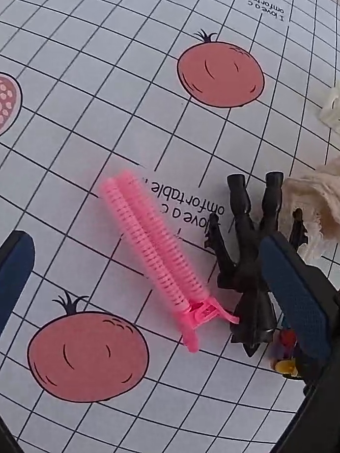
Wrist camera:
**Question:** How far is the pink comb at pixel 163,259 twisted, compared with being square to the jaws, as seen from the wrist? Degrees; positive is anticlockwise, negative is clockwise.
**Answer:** 34

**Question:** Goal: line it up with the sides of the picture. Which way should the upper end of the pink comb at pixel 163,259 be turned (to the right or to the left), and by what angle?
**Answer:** turn it to the right by 31 deg

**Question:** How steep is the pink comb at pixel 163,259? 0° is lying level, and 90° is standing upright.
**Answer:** 0 deg

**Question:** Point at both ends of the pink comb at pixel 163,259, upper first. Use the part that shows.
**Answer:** 114,175 and 213,341

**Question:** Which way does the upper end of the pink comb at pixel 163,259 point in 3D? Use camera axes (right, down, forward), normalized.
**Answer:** [-0.51, -0.86, 0.00]

